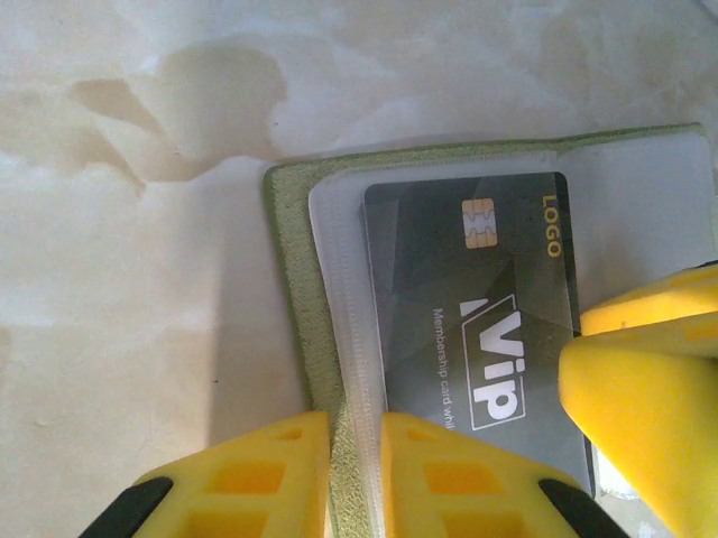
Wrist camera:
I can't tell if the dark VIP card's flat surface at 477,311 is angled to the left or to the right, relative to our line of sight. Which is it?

right

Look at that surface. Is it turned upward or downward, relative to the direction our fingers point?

up

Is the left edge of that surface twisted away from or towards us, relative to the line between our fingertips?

towards

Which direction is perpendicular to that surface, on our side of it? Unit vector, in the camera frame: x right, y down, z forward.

x=0.36, y=-0.01, z=-0.93

